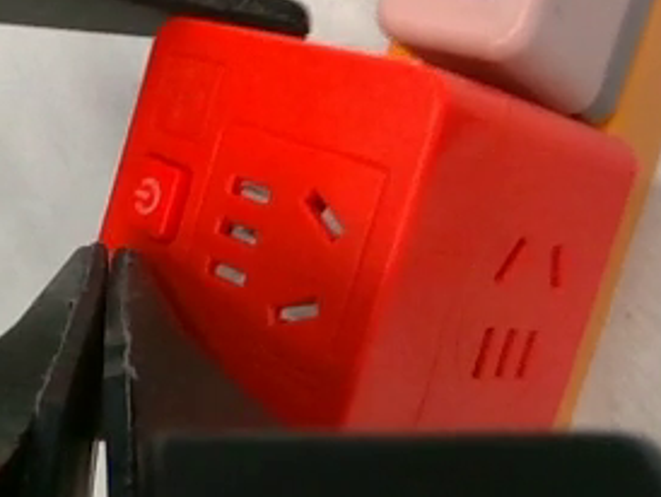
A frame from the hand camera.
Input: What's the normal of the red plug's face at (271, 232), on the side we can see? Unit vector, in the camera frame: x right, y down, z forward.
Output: [-0.53, -0.08, -0.85]
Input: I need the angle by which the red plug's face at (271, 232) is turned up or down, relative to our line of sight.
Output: 7° up
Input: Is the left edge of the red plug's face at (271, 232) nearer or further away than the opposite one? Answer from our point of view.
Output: further away
